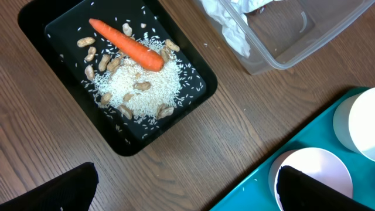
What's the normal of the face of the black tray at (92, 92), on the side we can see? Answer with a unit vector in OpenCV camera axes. (0.06, -0.06, -1.00)
